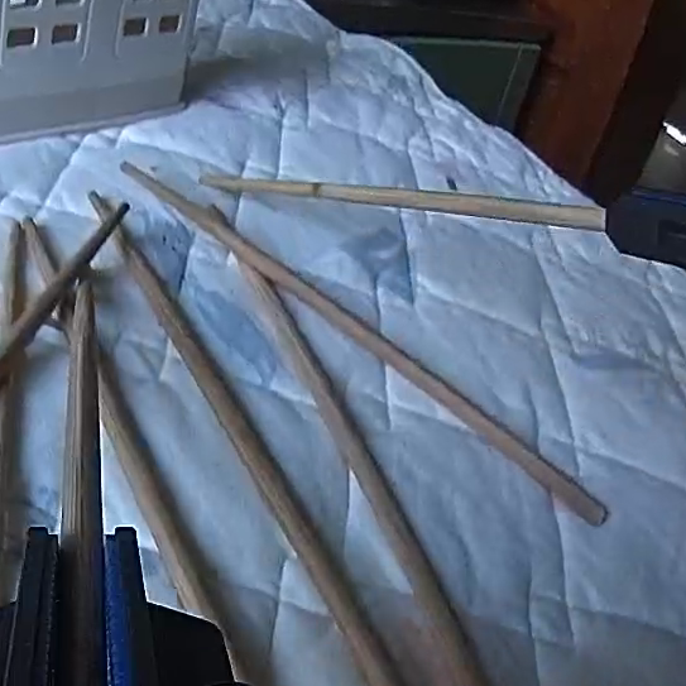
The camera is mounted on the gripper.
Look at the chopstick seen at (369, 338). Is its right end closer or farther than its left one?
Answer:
closer
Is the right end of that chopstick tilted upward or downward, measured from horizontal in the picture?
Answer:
downward
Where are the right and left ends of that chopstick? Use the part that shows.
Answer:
(603, 523) and (121, 166)
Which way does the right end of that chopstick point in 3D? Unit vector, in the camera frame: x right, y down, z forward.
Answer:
x=0.78, y=0.57, z=-0.24
